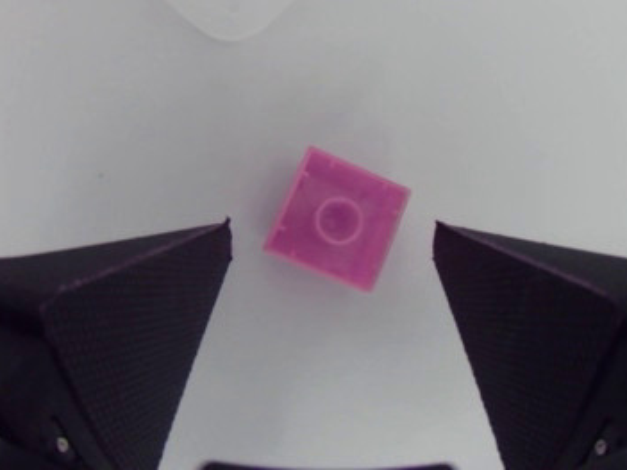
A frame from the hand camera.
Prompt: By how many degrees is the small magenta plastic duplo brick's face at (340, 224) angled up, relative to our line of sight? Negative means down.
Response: 4

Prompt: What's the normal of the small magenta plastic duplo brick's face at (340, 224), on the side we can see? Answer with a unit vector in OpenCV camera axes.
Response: x=-0.02, y=-0.05, z=-1.00

